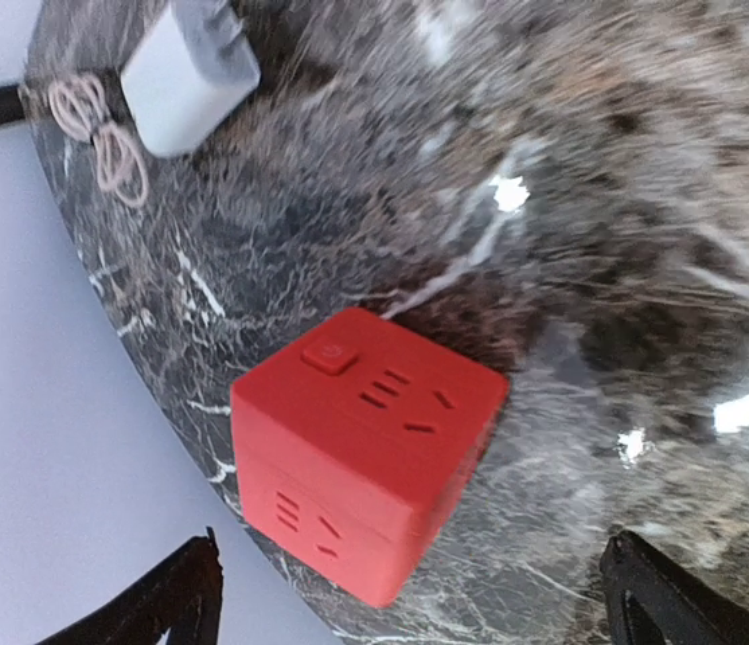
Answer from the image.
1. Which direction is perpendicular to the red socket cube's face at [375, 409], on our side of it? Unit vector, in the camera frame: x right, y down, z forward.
x=0.16, y=-0.80, z=-0.57
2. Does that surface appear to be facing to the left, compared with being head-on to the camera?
No.
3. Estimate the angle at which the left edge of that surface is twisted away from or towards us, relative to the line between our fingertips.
13 degrees towards.
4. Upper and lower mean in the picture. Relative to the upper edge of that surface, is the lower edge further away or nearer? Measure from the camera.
Nearer.
